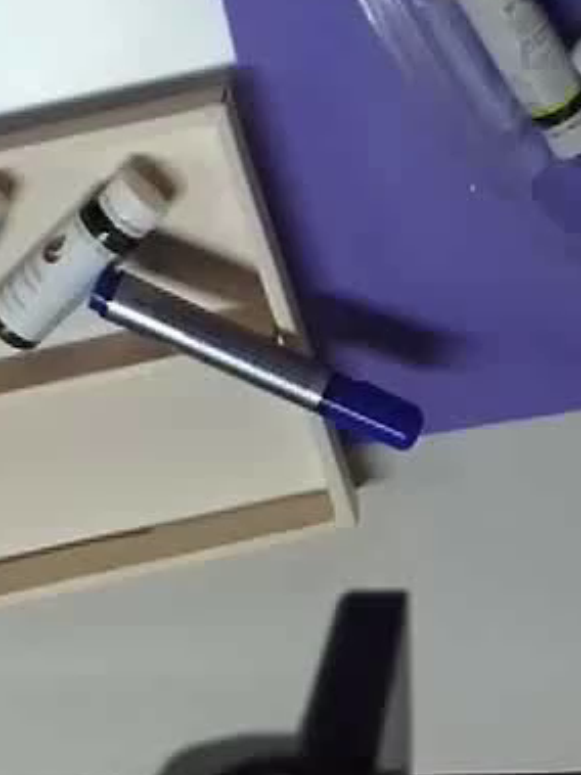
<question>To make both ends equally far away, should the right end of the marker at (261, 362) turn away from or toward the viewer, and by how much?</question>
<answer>turn it 3° toward the viewer</answer>
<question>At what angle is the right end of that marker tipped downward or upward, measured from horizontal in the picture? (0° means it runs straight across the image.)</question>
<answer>25° downward</answer>
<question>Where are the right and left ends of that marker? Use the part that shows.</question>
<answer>(419, 437) and (95, 284)</answer>
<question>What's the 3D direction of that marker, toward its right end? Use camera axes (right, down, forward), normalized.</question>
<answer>(0.90, 0.43, 0.07)</answer>
